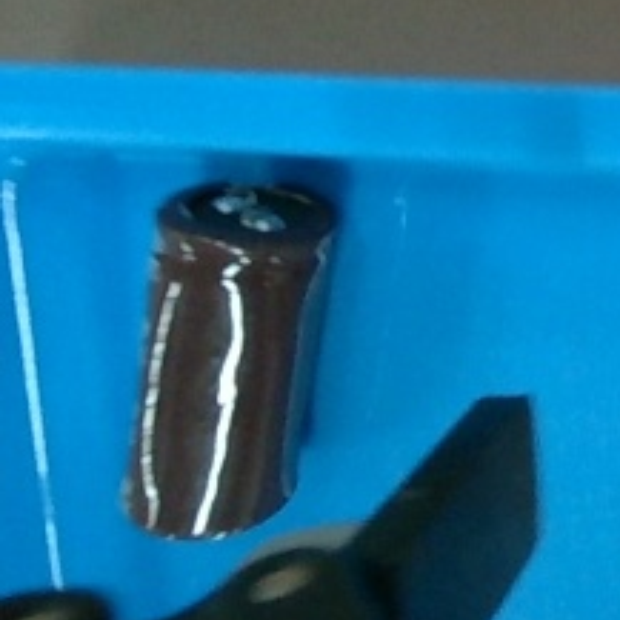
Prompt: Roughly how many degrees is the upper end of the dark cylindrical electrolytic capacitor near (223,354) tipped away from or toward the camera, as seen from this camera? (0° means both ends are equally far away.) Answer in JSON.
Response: {"direction": "toward", "degrees": 23}

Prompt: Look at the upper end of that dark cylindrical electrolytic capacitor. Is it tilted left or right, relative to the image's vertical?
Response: right

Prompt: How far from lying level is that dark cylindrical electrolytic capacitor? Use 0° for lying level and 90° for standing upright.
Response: 6°

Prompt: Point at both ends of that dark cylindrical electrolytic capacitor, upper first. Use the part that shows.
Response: (248,185) and (195,537)

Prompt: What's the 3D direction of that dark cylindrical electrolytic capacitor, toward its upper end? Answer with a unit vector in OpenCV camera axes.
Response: x=0.08, y=-0.93, z=-0.35

